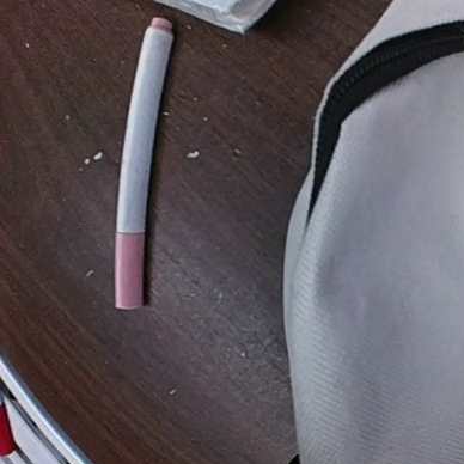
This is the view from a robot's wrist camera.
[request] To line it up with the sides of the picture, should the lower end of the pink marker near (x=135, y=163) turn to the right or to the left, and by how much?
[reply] Turn it 7° right
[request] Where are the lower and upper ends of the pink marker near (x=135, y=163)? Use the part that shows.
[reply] (x=128, y=309) and (x=164, y=18)
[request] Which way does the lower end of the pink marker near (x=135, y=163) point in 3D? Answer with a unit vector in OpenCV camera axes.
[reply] [-0.06, 1.00, -0.01]
